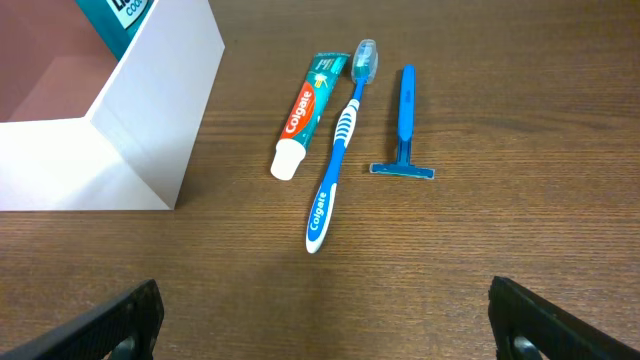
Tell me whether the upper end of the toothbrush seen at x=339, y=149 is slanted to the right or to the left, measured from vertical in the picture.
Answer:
Right
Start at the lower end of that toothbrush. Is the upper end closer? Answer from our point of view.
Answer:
No
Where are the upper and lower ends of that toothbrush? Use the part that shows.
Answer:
x=372, y=40 and x=308, y=252
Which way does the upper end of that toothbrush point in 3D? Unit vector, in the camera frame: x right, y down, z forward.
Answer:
x=0.27, y=-0.83, z=0.49
